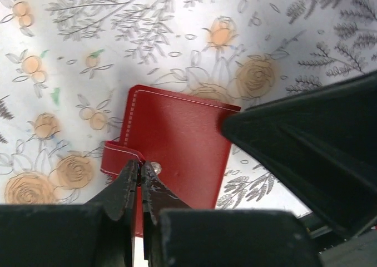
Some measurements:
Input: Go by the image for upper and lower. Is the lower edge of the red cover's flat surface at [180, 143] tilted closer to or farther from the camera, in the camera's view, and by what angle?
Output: 16 deg farther
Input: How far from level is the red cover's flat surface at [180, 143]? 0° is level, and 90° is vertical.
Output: 5 deg
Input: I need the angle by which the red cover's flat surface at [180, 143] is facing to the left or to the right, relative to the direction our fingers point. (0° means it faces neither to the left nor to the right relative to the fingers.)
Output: 3 deg left
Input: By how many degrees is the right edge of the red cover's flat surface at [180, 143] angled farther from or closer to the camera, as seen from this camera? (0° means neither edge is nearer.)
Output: 6 deg farther
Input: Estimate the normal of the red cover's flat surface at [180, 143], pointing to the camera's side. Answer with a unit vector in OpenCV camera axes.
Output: [0.14, 0.23, -0.96]
